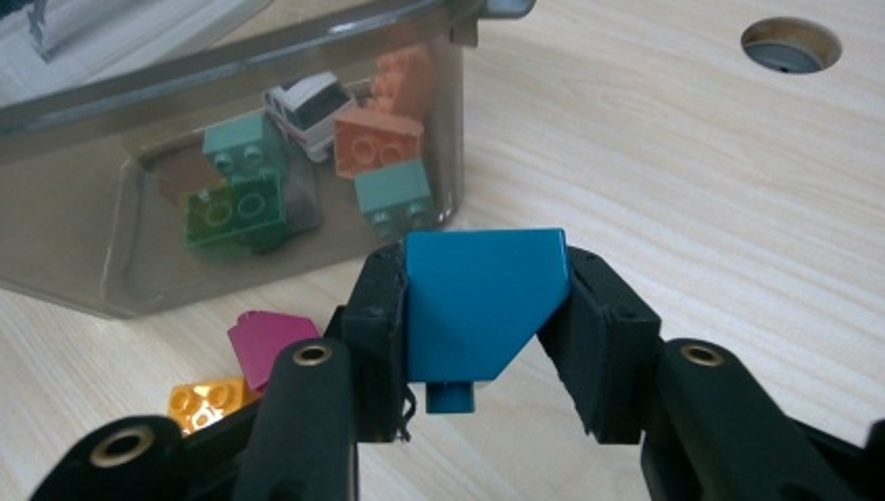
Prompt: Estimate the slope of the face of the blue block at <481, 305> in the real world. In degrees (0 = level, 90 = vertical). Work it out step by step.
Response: Normal (right, down, forward): (-0.03, -0.21, -0.98)
Up: (-0.13, -0.49, -0.86)
Result: 19°.

